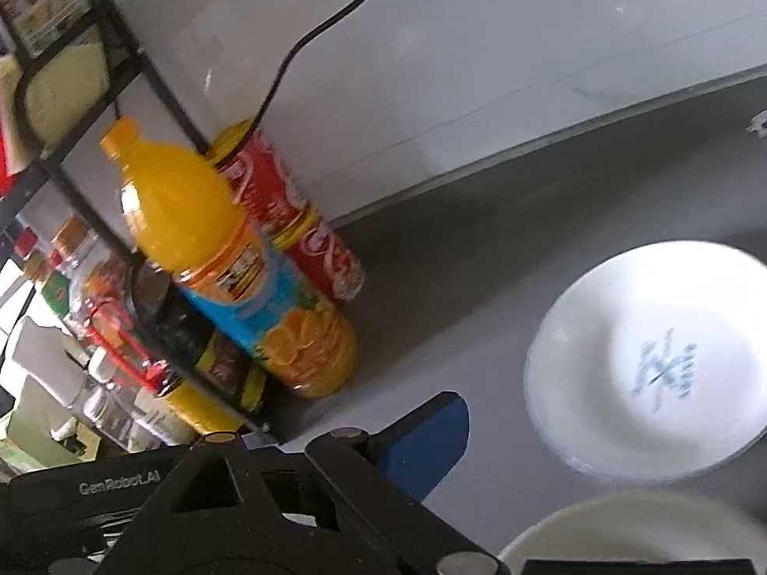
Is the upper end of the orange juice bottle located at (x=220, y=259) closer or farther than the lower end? closer
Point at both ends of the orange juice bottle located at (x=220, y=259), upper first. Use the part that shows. (x=112, y=125) and (x=343, y=383)
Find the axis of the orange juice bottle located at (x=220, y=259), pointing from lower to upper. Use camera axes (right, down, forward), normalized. (-0.57, -0.65, -0.50)
